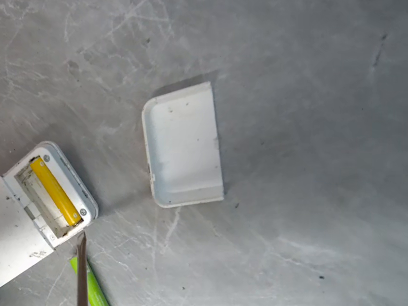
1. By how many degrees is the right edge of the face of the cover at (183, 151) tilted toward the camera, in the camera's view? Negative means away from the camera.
6
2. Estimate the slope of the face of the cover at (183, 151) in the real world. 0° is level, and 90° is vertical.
1°
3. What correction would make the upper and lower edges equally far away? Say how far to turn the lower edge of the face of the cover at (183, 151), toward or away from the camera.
turn it away from the camera by 4°
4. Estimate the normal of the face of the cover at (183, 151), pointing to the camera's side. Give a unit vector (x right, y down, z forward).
x=-0.05, y=-0.06, z=-1.00
